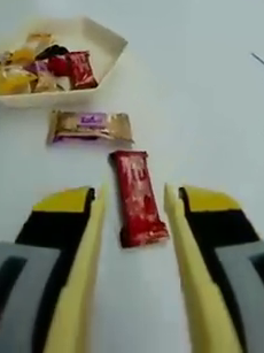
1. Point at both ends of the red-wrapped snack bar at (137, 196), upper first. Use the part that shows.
(129, 148) and (147, 244)
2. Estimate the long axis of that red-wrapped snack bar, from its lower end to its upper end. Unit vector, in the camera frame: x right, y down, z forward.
x=-0.15, y=-0.88, z=0.45
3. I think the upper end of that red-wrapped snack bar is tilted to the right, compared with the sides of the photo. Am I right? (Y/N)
N
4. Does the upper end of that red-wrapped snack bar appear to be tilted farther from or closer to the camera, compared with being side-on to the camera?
Farther from the camera
